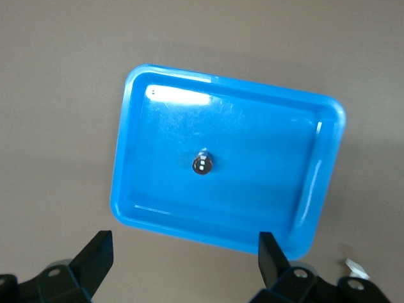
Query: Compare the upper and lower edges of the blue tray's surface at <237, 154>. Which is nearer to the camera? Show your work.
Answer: Normal (right, down, forward): (-0.08, 0.16, -0.98)
Result: upper
